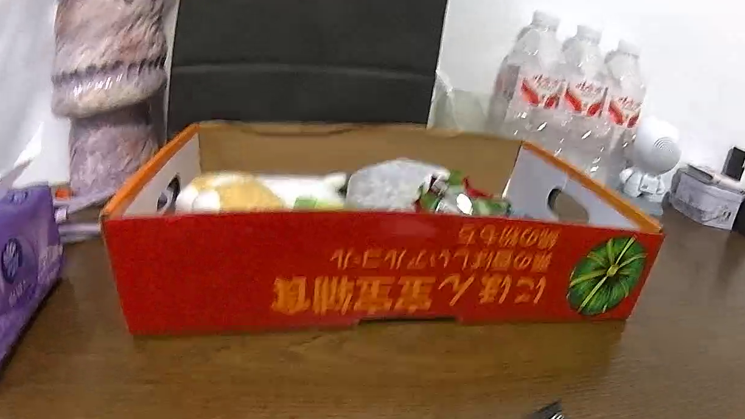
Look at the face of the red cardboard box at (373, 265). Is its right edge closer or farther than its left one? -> farther
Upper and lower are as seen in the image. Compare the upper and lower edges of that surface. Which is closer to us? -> the upper edge
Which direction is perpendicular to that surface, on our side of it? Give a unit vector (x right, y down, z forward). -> [0.14, 0.41, -0.90]
